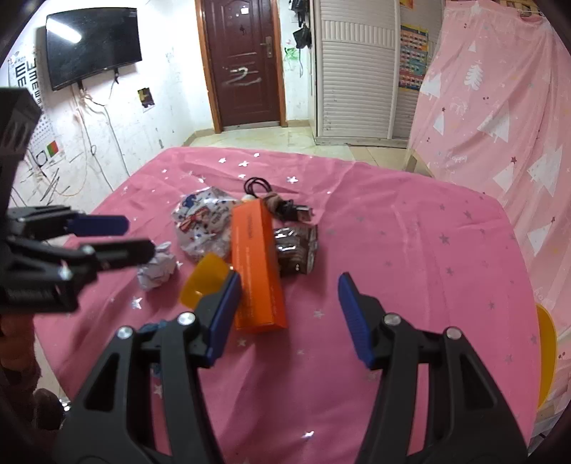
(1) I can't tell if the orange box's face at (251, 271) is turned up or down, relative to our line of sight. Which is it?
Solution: up
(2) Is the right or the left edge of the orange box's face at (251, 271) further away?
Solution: the left edge
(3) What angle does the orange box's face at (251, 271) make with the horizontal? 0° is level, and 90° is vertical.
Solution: 14 deg
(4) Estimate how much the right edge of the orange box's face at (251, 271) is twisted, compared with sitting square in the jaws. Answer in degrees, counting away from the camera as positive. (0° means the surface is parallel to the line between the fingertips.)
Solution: -11
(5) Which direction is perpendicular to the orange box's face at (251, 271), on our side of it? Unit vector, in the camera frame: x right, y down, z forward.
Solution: x=-0.21, y=-0.52, z=-0.83
